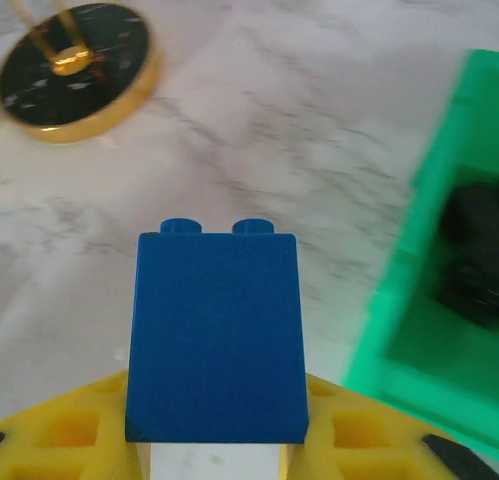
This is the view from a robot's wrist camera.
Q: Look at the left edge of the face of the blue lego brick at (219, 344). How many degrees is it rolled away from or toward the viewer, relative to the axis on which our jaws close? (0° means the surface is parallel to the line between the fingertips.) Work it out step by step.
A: Normal (right, down, forward): (0.05, -0.38, -0.93)
Line between the fingertips: (1.00, 0.00, 0.08)
Result: 2 deg away
